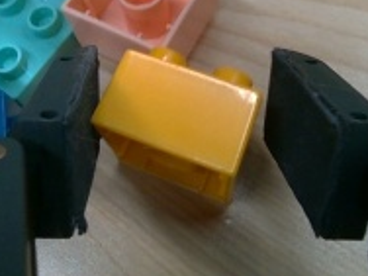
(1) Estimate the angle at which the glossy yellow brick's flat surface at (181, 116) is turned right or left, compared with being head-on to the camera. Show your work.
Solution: Normal (right, down, forward): x=-0.03, y=-0.30, z=-0.95
Result: left by 2°
